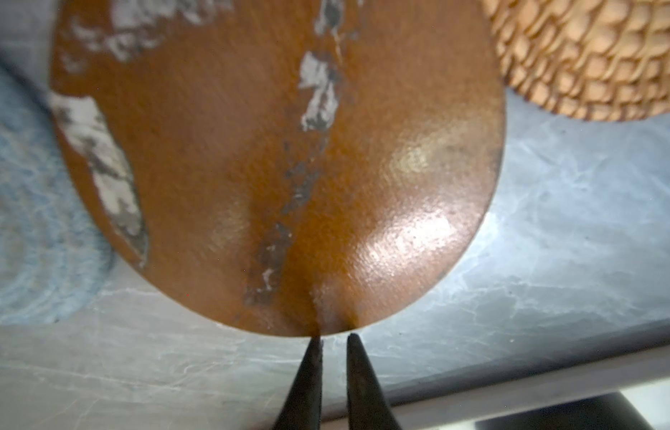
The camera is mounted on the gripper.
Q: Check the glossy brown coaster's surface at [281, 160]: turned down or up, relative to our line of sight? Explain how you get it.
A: Normal (right, down, forward): x=0.04, y=0.47, z=-0.88
Result: down
